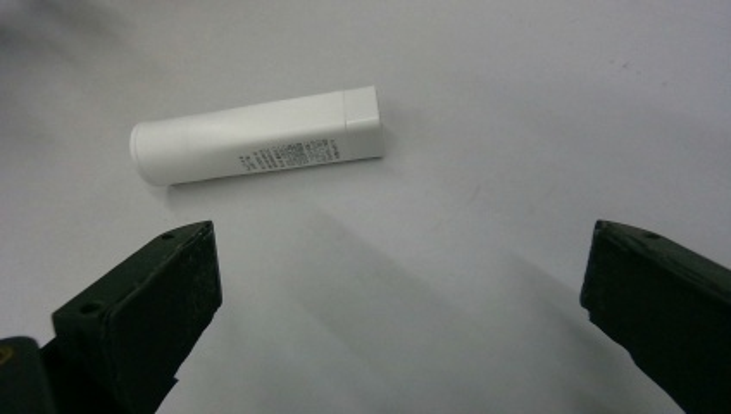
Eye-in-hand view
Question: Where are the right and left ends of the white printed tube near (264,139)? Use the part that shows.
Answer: (380,121) and (132,160)

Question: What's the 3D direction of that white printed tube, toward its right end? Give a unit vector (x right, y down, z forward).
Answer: x=0.99, y=-0.14, z=-0.05

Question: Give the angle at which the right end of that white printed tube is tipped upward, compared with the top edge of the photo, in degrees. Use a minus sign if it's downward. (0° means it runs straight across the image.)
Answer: 9

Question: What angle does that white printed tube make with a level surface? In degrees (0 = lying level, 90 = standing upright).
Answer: 1°.

